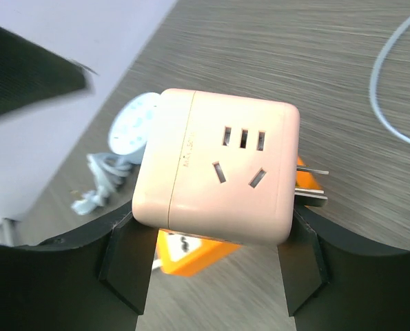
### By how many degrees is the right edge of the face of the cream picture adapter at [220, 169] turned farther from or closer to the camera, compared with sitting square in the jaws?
Closer by 2°.

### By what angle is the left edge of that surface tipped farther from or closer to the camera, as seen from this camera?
Farther by 2°.

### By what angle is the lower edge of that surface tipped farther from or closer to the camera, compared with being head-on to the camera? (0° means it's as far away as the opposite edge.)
Closer by 15°.

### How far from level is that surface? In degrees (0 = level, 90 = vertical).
31°.

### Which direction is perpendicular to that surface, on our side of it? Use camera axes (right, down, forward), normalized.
[-0.09, -0.27, -0.96]

